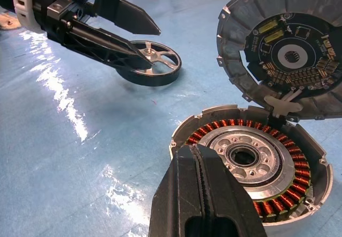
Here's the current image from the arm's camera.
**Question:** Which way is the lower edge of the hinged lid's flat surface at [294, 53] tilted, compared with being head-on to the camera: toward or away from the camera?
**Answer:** away

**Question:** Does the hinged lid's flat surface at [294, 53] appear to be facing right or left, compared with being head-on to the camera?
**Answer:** left

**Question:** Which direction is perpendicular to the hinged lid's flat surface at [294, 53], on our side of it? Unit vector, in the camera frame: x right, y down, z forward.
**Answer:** x=-0.64, y=0.67, z=-0.37

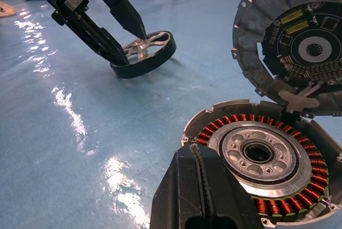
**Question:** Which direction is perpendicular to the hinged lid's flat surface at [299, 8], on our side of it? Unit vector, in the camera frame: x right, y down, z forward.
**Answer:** x=-0.54, y=0.69, z=-0.48

